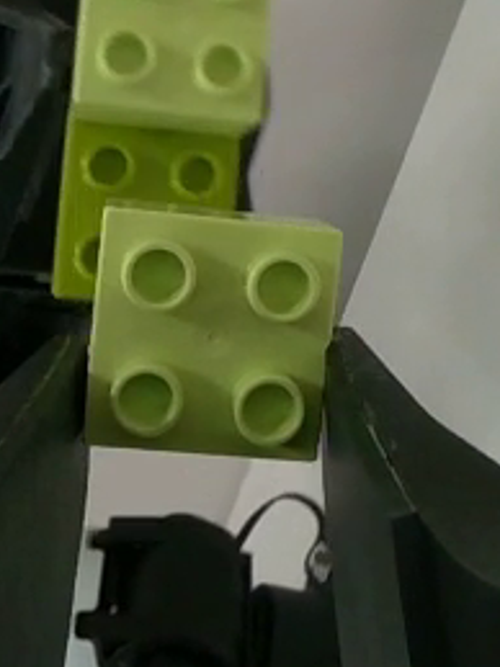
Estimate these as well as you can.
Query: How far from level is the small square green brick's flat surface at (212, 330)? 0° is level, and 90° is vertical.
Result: 78°
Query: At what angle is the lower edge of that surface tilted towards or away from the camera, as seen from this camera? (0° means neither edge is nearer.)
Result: away by 7°
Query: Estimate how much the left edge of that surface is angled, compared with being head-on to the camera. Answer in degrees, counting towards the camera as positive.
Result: -2
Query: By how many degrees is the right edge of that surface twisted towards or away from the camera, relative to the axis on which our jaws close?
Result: 0°
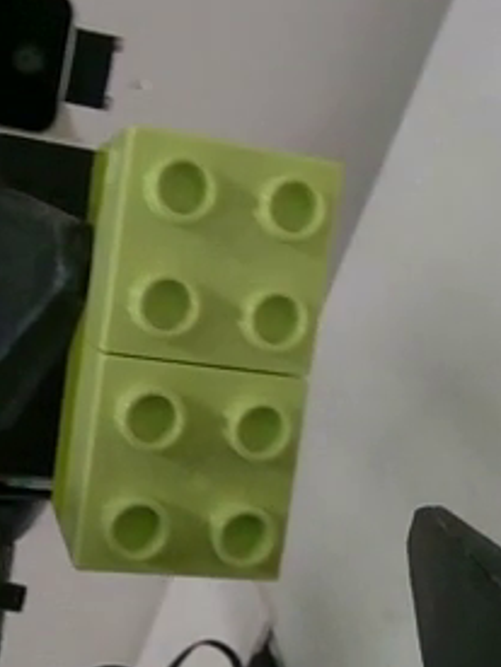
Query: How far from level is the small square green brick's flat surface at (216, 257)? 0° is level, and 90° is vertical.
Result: 83°
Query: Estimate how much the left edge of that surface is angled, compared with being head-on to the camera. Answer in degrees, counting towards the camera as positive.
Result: 7
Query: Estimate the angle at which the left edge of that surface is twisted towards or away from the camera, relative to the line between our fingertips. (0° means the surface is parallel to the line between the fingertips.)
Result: towards by 8°
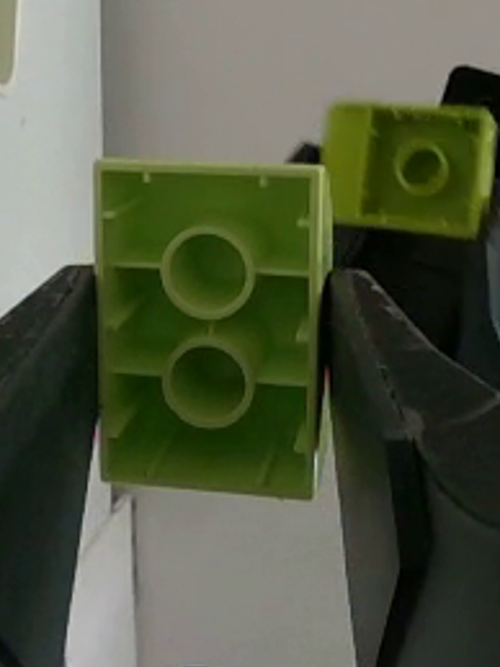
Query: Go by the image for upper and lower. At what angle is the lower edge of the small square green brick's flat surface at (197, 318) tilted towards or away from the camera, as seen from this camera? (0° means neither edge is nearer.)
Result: away by 9°
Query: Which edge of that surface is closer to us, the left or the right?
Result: right
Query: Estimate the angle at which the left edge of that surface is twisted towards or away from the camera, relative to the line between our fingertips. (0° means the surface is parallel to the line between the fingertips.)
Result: away by 8°
